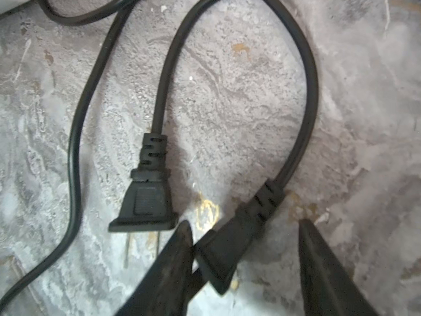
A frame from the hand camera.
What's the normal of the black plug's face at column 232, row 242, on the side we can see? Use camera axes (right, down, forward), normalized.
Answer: [-0.04, -0.36, -0.93]
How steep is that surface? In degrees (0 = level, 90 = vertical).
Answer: 36 degrees
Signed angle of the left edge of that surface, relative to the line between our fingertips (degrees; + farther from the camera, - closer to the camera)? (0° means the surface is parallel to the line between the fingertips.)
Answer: -5
